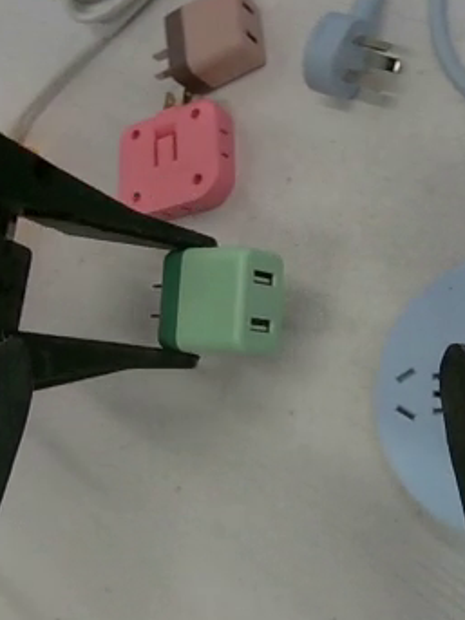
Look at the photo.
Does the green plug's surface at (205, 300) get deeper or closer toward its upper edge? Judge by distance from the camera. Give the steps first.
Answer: Normal (right, down, forward): [-0.64, -0.10, -0.76]
Result: deeper
